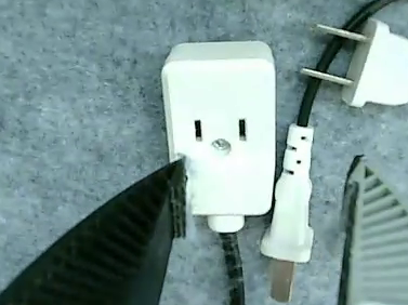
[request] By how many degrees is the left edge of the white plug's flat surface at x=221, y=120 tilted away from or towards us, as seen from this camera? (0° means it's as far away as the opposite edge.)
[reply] away from us by 3 degrees
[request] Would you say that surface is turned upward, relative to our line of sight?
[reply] no
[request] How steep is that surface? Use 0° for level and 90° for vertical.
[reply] 9 degrees
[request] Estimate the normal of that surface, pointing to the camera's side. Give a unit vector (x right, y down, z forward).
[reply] x=-0.07, y=0.50, z=-0.86
